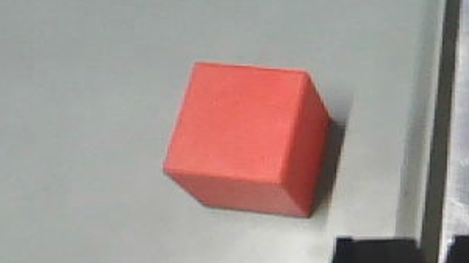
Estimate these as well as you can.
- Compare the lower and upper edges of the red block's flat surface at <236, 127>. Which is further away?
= the upper edge
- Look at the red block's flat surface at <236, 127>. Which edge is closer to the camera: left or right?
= the right edge
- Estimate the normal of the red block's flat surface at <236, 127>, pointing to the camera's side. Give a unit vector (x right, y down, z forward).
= x=-0.29, y=-0.43, z=-0.86
